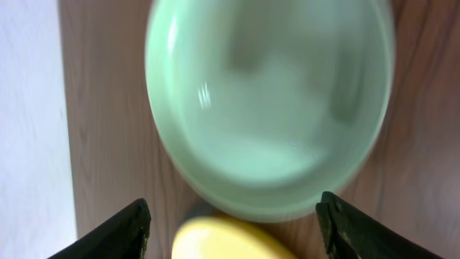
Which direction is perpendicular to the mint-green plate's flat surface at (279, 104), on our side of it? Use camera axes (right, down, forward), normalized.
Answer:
(-0.58, 0.19, -0.79)
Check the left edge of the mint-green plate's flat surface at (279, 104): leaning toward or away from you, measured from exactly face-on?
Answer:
away from me
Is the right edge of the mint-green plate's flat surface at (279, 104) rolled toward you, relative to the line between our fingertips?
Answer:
yes
